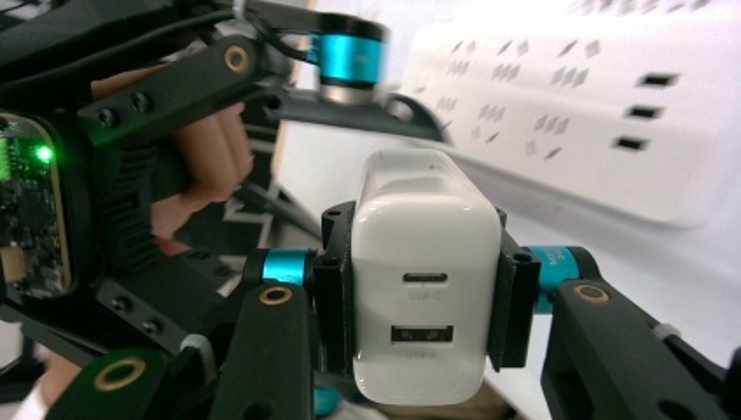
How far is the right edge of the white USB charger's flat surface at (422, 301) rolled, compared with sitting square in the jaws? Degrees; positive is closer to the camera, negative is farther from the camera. 1
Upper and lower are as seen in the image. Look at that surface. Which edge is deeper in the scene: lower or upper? lower
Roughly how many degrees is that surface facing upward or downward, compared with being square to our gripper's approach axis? up by 2 degrees
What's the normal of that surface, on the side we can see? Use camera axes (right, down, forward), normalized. [-0.02, 0.28, -0.96]
